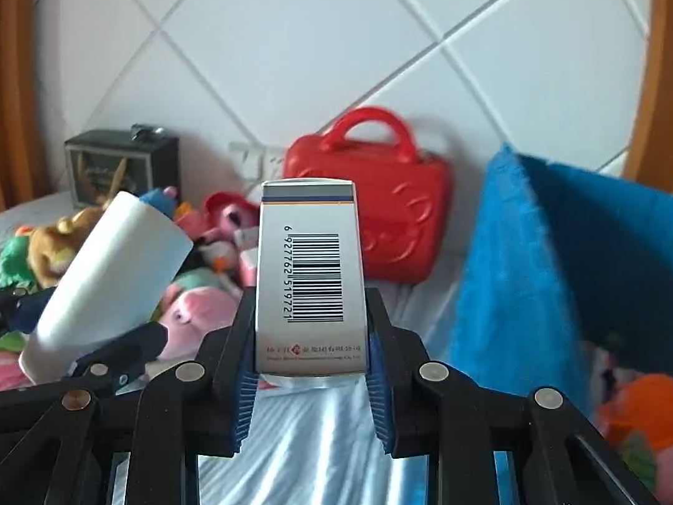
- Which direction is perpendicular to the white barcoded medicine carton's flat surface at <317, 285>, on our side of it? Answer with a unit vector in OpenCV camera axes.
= (0.05, -0.47, -0.88)
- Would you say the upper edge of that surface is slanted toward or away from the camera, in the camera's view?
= Away from the camera.
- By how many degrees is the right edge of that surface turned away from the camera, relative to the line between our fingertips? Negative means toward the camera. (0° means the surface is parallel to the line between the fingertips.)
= 0
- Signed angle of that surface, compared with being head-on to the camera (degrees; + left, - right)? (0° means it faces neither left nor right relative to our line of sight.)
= -1
